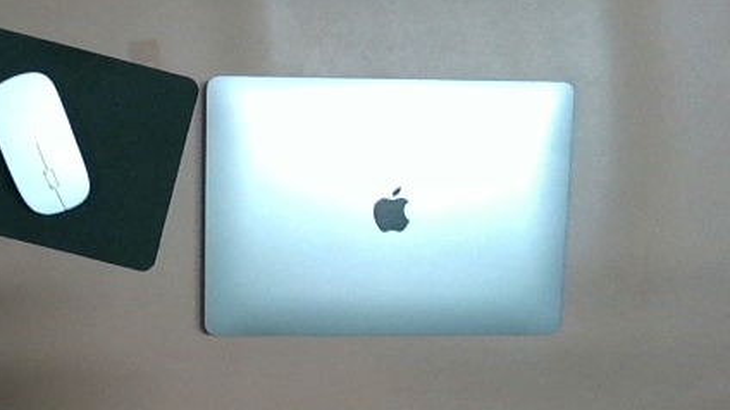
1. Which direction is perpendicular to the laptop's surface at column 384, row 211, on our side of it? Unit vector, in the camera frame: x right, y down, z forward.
[0.29, 0.05, -0.95]
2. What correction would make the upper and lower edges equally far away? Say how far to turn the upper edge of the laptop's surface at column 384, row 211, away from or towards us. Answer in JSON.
{"turn": "away", "degrees": 3}
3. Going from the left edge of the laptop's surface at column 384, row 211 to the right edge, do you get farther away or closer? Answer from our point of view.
farther away
